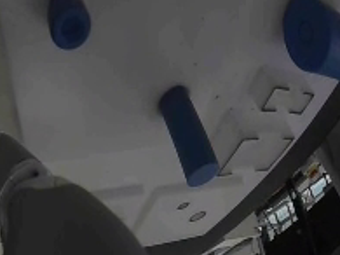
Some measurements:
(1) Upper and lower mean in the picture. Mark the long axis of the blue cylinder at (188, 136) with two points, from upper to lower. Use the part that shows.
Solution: (168, 90) and (205, 183)
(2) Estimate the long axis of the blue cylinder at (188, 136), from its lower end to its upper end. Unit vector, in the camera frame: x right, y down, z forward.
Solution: [-0.37, -0.76, 0.53]
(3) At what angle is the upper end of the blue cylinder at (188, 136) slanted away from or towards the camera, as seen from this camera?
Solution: 29 degrees away
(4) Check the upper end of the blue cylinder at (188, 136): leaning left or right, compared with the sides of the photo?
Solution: Left
